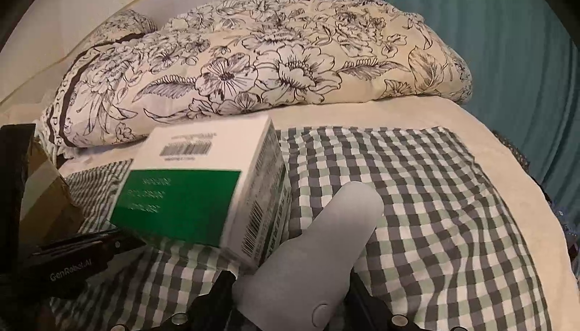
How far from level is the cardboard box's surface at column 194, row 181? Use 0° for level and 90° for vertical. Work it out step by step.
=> Normal (right, down, forward): (-0.17, -0.60, -0.78)
Up: (-0.17, -0.79, -0.58)
Result: 16°
